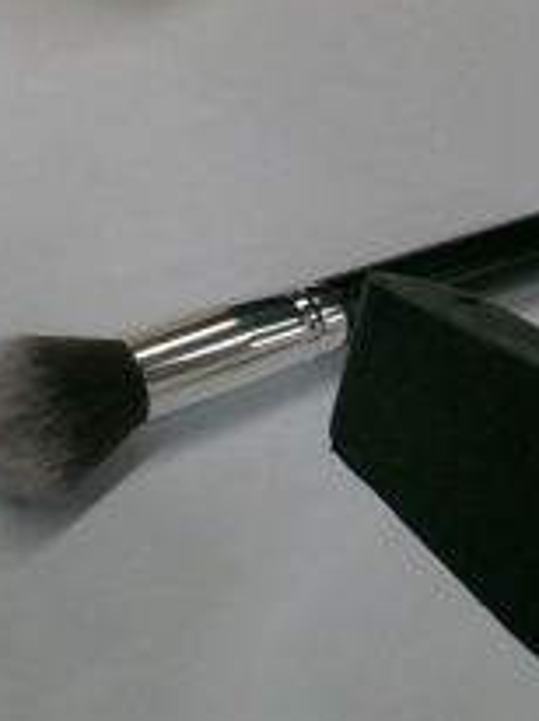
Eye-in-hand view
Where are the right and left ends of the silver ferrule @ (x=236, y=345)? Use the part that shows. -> (x=345, y=313) and (x=135, y=376)
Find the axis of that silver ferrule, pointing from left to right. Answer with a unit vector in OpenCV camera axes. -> (0.78, -0.25, 0.57)
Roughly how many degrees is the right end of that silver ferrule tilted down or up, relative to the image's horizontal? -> 17° up
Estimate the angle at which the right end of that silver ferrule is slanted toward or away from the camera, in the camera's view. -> 34° away
